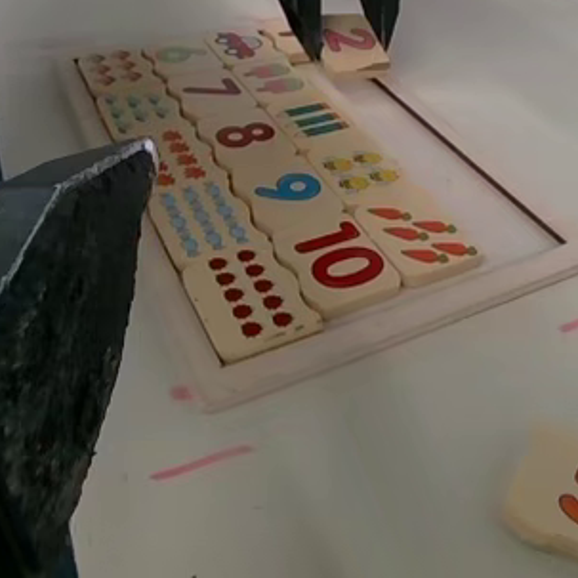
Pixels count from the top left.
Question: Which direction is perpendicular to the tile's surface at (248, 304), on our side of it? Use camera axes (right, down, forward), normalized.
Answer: [0.00, -0.69, -0.72]

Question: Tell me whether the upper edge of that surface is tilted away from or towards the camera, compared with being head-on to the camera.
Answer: Away from the camera.

